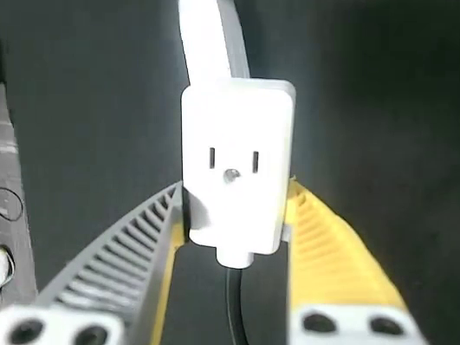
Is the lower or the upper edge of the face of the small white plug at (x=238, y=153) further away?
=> The lower edge.
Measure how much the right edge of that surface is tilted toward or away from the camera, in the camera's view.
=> Toward the camera by 10 deg.
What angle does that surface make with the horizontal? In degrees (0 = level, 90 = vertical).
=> 13 deg.
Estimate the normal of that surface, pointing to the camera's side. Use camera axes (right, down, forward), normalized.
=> [-0.19, 0.38, -0.91]
